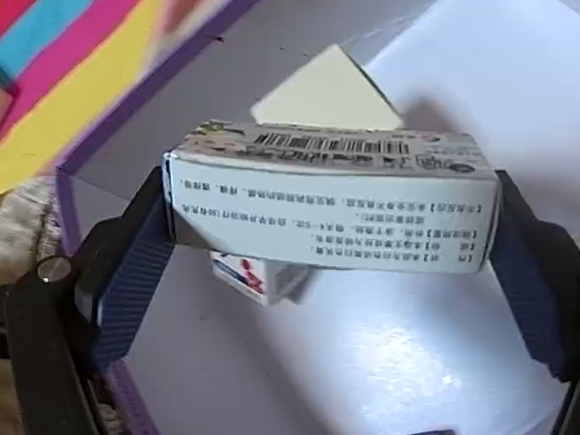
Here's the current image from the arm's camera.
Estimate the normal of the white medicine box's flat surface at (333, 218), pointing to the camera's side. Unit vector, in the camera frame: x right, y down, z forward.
[-0.18, 0.45, -0.88]
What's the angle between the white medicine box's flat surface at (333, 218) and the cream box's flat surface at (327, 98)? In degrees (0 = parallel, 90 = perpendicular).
39°
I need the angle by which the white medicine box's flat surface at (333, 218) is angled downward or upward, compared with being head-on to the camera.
Down by 27°
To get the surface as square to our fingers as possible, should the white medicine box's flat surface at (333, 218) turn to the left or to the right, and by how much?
Turn it right by 6°
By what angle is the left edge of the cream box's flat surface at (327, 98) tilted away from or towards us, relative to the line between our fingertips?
Away by 20°
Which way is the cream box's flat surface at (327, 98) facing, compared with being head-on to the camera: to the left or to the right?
Left
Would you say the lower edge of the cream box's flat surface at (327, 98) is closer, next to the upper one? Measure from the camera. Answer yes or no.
Yes
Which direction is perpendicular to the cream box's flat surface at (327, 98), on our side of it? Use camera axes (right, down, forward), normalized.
[-0.42, -0.17, -0.89]
